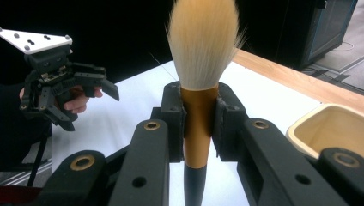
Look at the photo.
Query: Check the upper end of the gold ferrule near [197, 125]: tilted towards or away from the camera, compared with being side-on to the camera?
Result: Towards
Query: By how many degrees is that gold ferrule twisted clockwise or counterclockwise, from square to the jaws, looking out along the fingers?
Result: Clockwise by 1°
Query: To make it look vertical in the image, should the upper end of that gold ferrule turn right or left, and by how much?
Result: Turn it left by 4°
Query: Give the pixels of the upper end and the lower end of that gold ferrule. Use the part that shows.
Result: [200, 85] and [194, 168]
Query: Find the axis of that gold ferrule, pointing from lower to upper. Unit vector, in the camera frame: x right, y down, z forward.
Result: [0.02, -0.89, -0.46]
